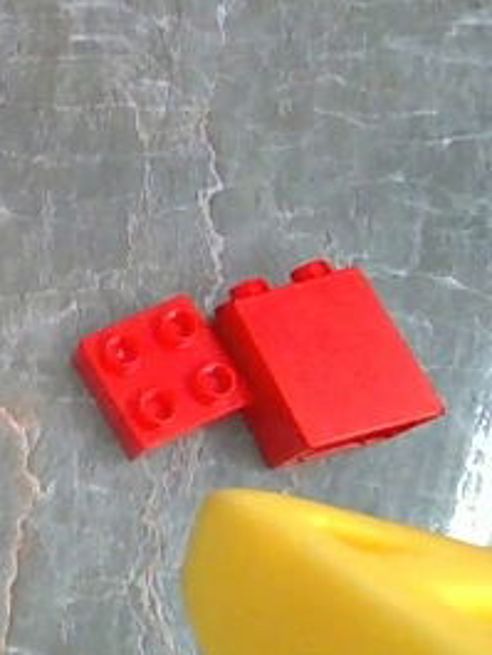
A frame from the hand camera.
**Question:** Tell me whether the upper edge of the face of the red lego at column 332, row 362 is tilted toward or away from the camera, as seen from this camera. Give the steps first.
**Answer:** Normal (right, down, forward): (0.26, -0.29, -0.92)
Result: Away.

